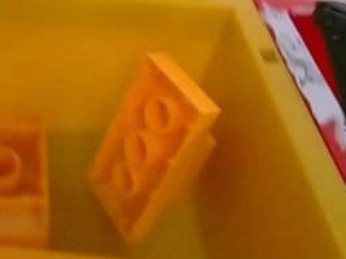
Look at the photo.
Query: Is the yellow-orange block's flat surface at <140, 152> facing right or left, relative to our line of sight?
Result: left
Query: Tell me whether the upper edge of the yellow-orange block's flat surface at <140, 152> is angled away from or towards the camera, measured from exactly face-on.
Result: towards
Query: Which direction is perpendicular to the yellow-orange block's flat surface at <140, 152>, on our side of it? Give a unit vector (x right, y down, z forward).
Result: x=-0.68, y=0.14, z=-0.72
